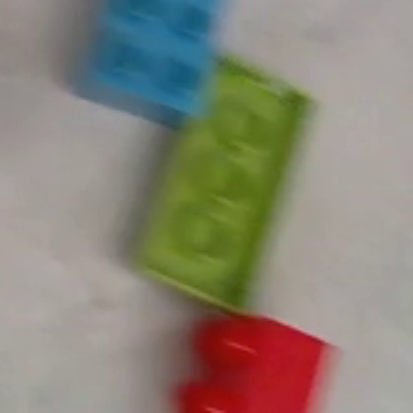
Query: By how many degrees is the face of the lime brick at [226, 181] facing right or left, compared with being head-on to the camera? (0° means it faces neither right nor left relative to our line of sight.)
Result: Right by 21 degrees
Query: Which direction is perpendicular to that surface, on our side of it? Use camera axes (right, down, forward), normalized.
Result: (0.34, -0.10, -0.93)
